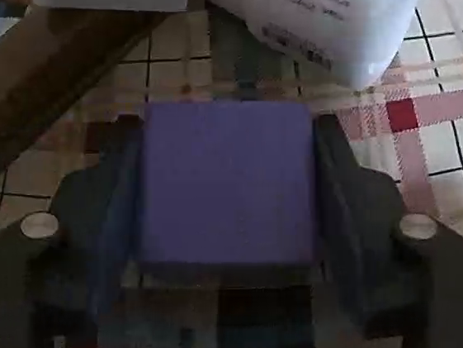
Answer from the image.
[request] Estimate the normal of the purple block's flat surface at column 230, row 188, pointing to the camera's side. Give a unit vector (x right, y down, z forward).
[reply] [0.00, -0.27, -0.96]
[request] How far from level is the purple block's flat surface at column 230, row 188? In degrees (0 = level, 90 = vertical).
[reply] 7°
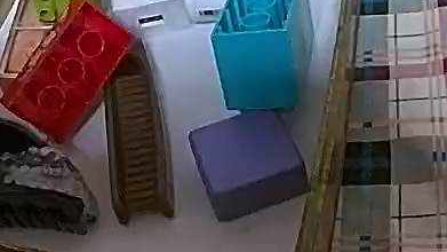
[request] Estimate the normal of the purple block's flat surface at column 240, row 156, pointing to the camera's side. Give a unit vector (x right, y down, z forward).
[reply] [-0.17, -0.64, -0.75]
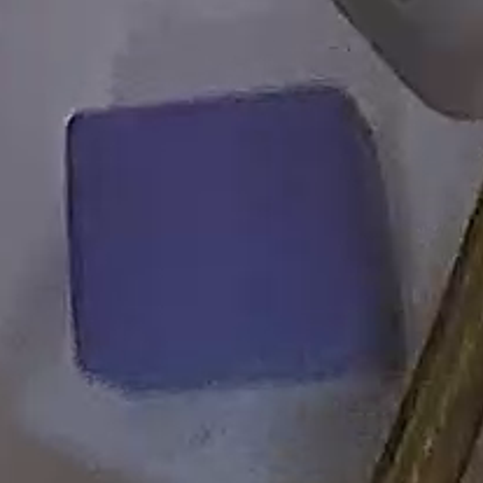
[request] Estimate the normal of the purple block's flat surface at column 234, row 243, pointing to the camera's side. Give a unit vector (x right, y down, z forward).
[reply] [-0.23, -0.19, -0.95]
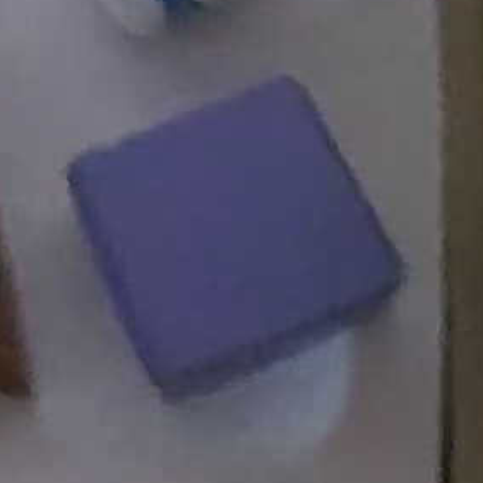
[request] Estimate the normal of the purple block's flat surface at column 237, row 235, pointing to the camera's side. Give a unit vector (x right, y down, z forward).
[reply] [0.01, -0.24, -0.97]
